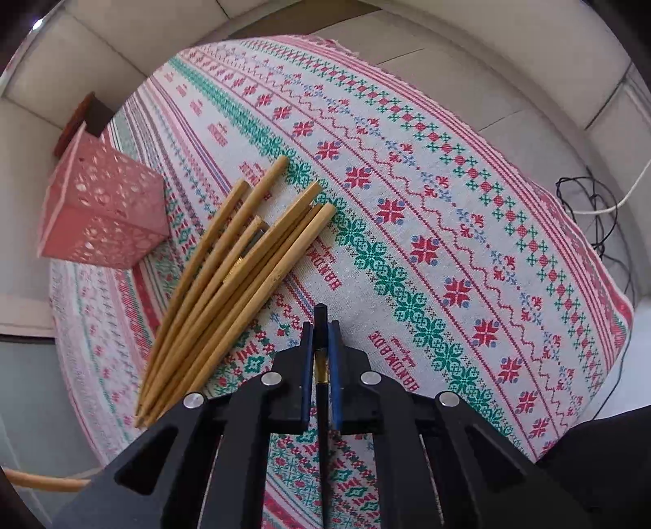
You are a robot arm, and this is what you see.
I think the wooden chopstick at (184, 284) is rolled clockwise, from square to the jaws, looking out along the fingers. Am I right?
yep

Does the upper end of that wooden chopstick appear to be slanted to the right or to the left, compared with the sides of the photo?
right

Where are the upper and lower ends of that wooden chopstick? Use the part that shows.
(245, 180) and (140, 394)

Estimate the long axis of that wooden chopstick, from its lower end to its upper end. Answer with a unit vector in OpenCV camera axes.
x=0.54, y=-0.84, z=0.01

